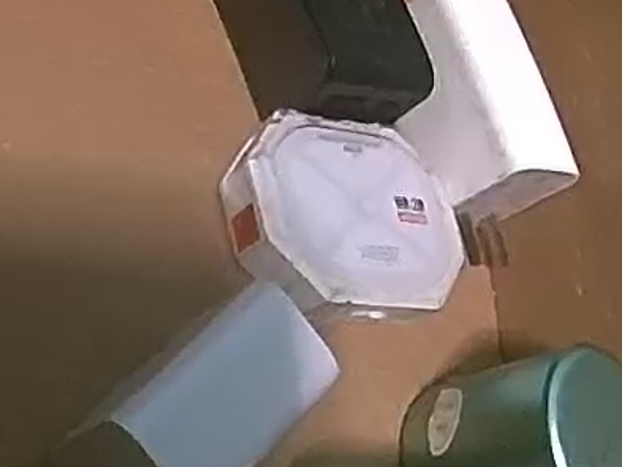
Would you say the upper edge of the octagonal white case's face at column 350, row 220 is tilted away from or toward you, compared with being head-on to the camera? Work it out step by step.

Normal (right, down, forward): [0.52, -0.33, -0.79]
Result: Away

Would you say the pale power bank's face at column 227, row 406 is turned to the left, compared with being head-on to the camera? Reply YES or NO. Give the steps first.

Normal (right, down, forward): [0.53, -0.35, -0.77]
Result: NO

